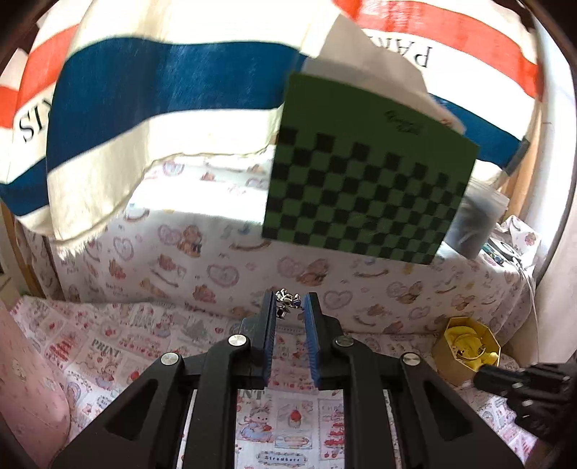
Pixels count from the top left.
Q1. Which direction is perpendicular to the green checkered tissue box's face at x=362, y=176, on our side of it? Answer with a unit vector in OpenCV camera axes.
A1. x=-0.02, y=0.52, z=-0.86

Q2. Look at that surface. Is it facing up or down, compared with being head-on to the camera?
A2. down

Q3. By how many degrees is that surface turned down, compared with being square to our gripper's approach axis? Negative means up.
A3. 17

